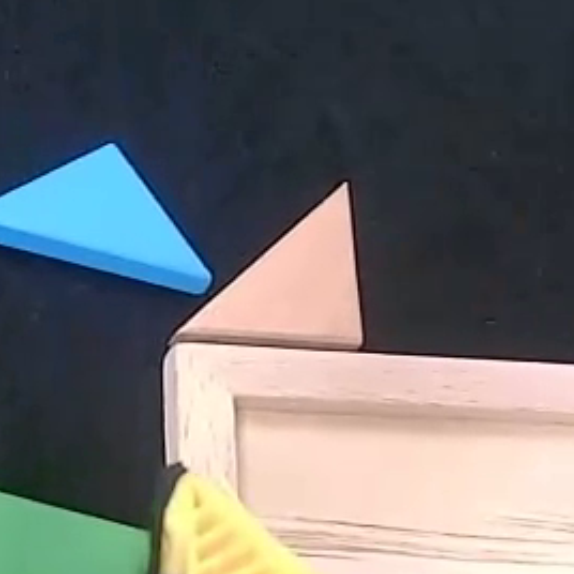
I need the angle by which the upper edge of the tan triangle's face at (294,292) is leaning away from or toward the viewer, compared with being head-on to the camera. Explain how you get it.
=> Normal (right, down, forward): [0.32, -0.40, -0.86]
Result: away from the viewer by 25°
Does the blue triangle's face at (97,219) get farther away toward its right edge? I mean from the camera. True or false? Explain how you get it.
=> Normal (right, down, forward): [0.33, -0.39, -0.86]
Result: true
